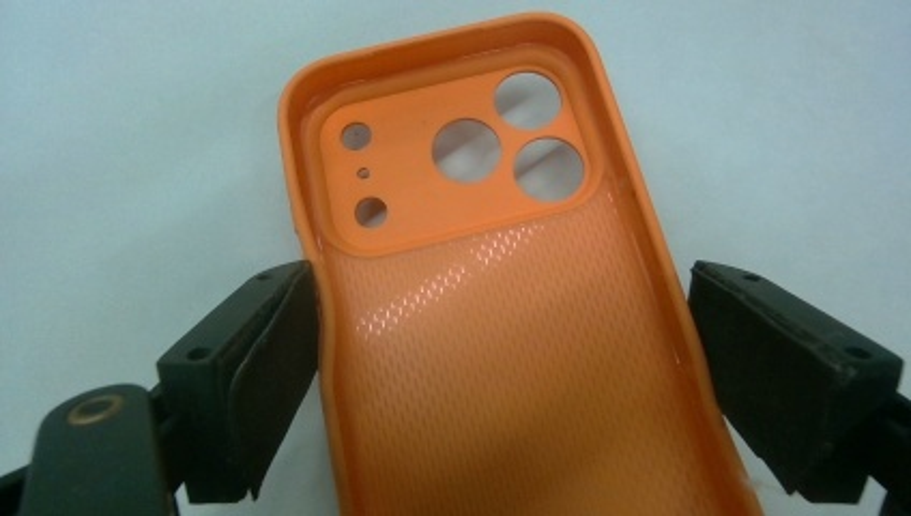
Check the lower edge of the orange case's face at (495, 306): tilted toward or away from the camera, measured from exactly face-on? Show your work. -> Normal (right, down, forward): [-0.06, -0.24, -0.97]
Result: toward
